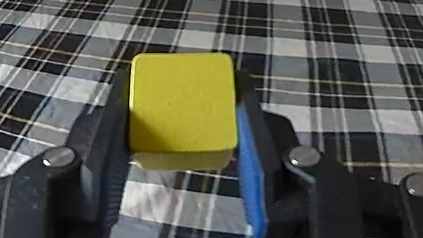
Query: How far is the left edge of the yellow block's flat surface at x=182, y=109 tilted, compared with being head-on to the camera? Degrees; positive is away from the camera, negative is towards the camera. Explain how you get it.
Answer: Normal (right, down, forward): (0.08, -0.28, -0.96)
Result: -1
